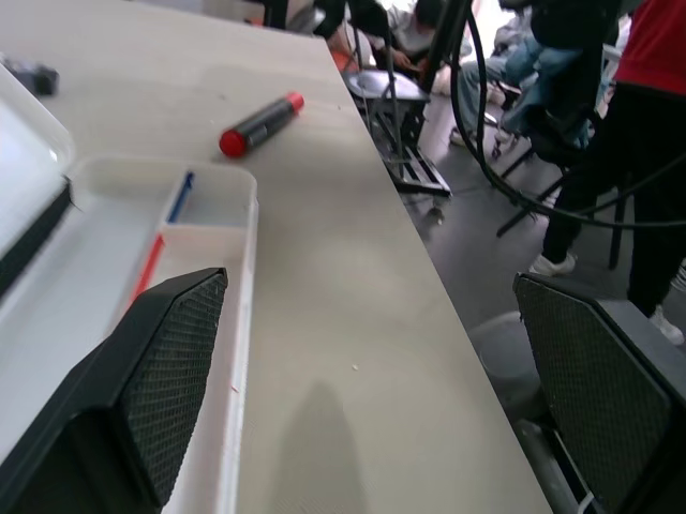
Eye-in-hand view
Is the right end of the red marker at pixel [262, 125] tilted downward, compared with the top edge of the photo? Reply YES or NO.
NO
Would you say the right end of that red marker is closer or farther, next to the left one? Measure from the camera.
farther
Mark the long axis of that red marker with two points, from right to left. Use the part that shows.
[303, 98] and [222, 153]
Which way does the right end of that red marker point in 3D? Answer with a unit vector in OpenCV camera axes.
[0.30, -0.55, 0.78]
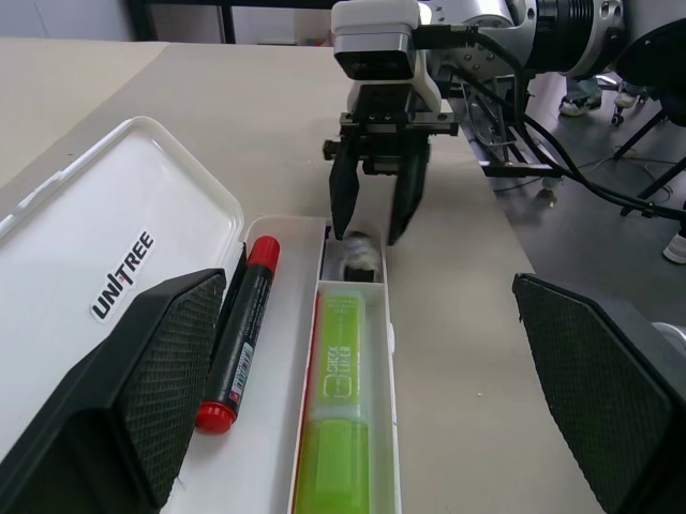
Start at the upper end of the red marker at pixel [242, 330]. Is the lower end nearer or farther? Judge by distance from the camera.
nearer
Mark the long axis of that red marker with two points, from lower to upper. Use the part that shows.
[212, 432] and [269, 237]
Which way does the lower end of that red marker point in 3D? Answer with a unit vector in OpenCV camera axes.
[-0.04, 0.62, -0.78]
